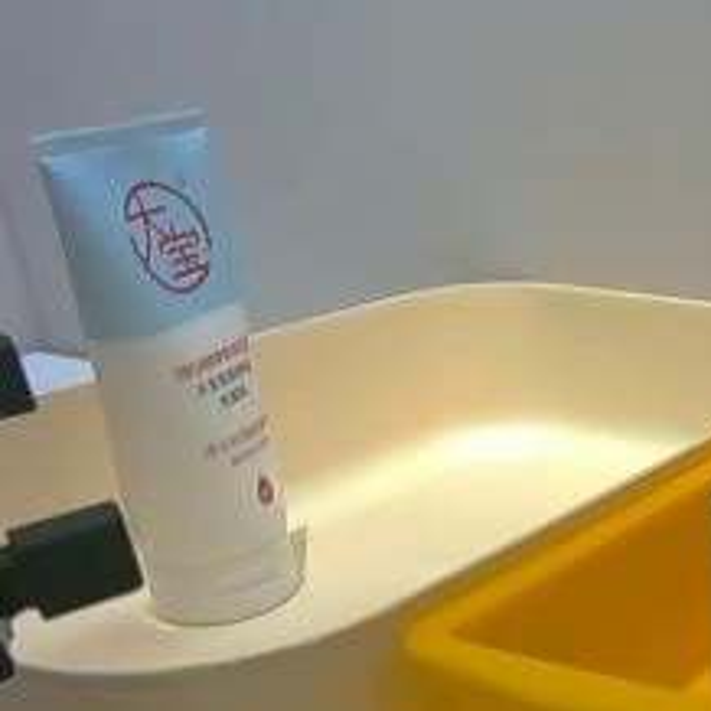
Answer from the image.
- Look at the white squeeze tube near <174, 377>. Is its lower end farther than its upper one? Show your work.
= Ends: lower <228, 624>; upper <115, 114>
Axis, upper to lower (right, down, forward): x=0.13, y=0.97, z=0.21
Result: yep
